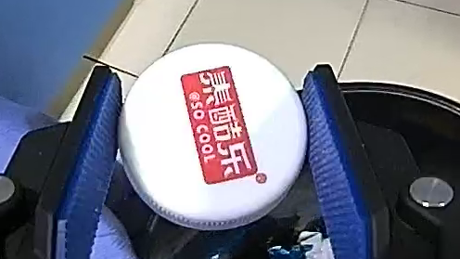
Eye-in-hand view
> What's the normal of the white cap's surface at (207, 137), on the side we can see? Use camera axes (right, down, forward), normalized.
(0.06, -0.25, -0.97)
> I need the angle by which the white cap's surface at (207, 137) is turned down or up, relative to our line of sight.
Up by 13°
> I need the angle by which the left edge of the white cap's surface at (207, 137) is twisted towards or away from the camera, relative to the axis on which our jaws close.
Towards the camera by 1°
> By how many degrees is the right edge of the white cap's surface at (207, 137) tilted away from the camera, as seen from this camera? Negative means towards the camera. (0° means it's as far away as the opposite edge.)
2
